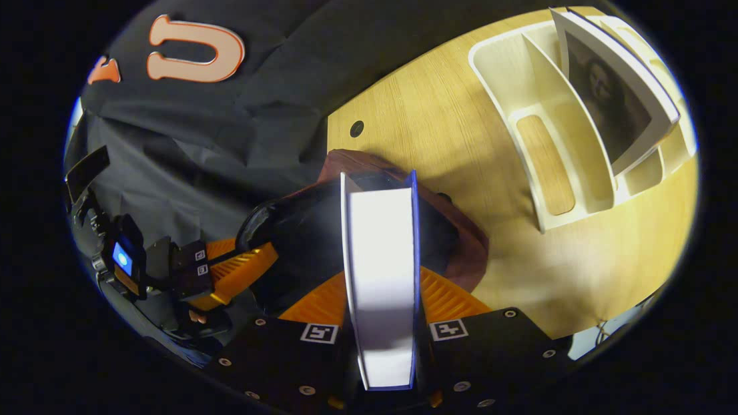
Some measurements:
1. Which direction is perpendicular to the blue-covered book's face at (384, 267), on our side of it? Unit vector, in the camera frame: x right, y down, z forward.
[-0.12, -0.06, -0.99]
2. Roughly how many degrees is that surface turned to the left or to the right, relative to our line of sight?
left by 3 degrees
